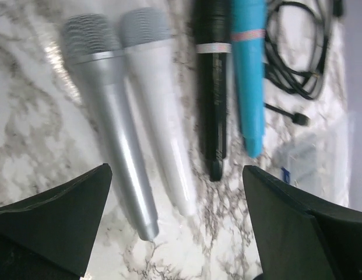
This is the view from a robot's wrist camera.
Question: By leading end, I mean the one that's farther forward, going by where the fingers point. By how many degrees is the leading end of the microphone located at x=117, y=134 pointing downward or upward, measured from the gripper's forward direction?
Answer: 65 degrees upward

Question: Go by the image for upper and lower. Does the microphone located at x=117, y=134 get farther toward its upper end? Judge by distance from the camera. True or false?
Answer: false

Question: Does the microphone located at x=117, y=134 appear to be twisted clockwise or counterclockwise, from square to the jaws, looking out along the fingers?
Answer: counterclockwise

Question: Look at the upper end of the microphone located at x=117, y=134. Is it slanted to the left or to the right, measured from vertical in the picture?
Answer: to the left

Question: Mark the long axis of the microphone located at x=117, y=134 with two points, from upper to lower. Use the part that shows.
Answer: x=77, y=15 and x=153, y=238

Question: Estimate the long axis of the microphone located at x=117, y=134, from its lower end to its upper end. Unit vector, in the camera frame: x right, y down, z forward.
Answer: (-0.19, -0.89, -0.40)

